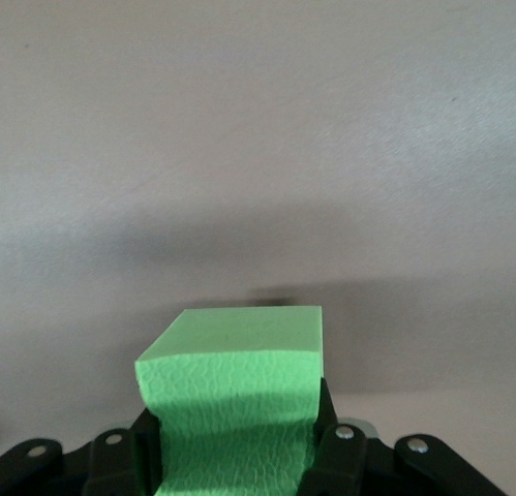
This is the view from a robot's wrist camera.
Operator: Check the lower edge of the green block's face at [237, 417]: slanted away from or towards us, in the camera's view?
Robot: away from us
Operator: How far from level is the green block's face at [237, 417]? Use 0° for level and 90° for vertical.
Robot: 5°
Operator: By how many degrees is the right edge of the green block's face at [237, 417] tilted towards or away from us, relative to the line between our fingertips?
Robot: towards us by 3°
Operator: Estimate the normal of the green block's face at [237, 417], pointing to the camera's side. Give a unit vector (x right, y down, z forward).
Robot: (-0.07, 0.11, -0.99)
